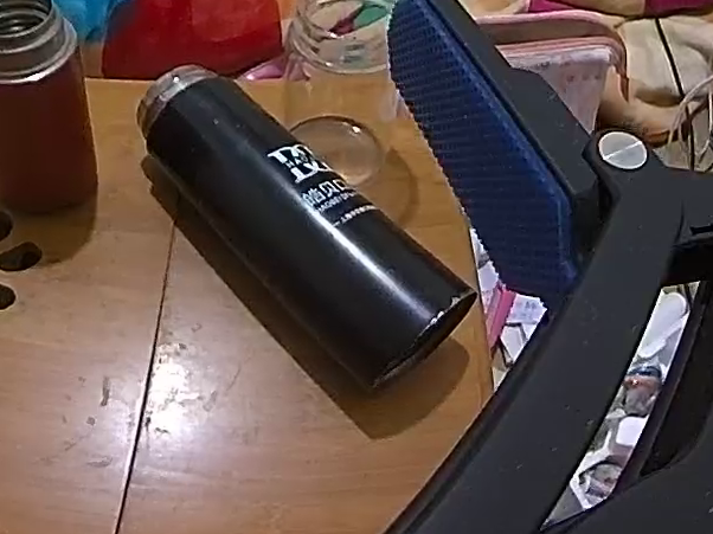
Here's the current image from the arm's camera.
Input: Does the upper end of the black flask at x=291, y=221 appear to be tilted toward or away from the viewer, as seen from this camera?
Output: Away from the viewer
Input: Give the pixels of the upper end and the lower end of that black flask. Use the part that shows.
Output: x=159, y=78 and x=426, y=355
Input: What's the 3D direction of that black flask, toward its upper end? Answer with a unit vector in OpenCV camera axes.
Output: x=-0.66, y=-0.69, z=0.31
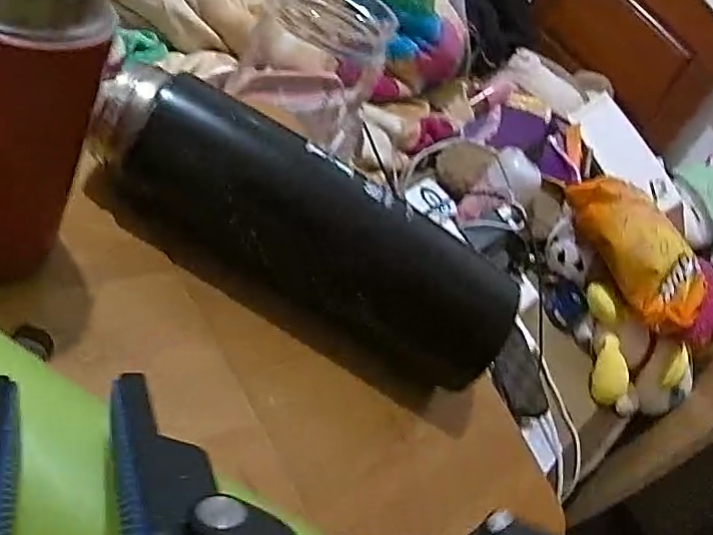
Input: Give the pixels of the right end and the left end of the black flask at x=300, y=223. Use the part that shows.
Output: x=496, y=357 and x=93, y=100
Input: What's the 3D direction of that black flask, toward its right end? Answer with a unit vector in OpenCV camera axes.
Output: x=0.83, y=0.53, z=0.19
